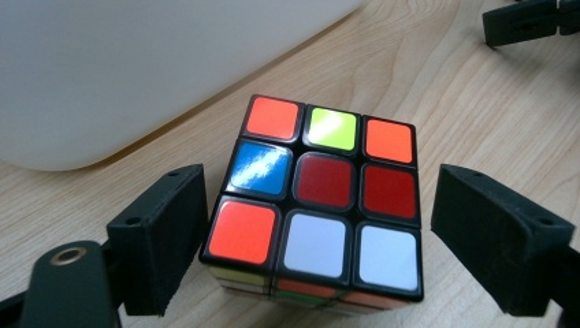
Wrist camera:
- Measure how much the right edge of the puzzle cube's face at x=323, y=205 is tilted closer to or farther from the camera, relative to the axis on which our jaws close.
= Farther by 5 deg
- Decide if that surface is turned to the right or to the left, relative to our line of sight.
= Right
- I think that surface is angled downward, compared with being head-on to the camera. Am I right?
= No
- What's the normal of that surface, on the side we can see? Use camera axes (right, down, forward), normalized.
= (0.08, -0.49, -0.87)
